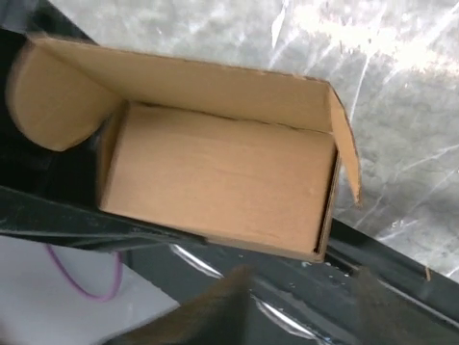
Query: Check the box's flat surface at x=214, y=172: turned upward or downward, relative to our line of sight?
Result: up
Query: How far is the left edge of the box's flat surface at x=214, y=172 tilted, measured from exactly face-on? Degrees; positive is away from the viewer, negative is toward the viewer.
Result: 19
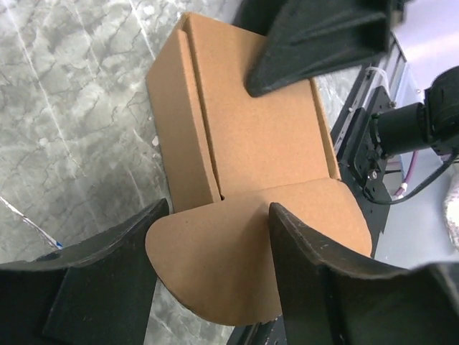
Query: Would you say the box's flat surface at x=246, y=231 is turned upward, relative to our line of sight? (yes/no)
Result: yes
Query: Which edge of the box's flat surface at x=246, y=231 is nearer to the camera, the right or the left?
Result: left
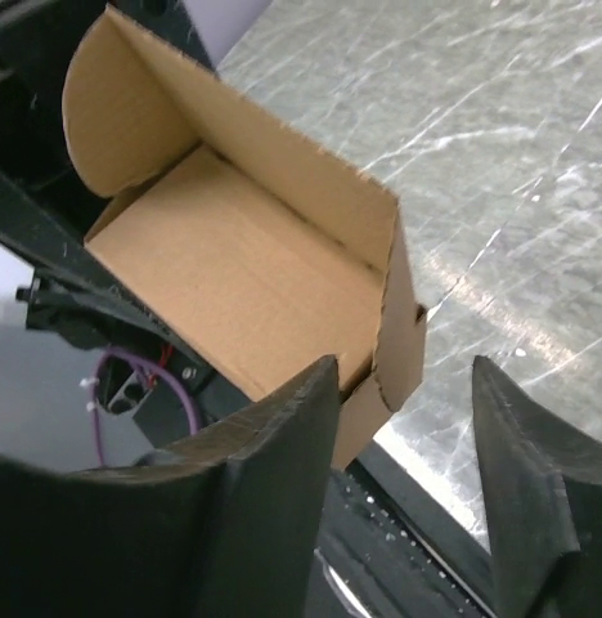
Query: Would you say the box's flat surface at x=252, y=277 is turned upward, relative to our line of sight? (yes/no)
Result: yes
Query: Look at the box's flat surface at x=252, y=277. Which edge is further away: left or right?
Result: left
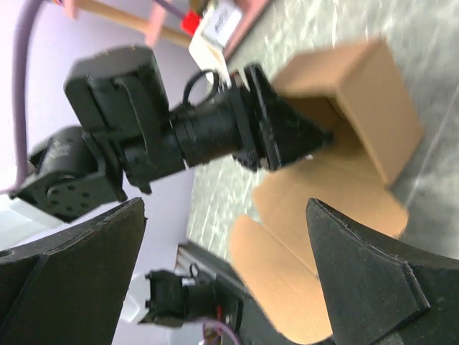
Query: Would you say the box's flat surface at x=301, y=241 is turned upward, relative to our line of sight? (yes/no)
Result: yes
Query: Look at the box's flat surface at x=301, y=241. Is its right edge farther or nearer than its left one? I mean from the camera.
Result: nearer
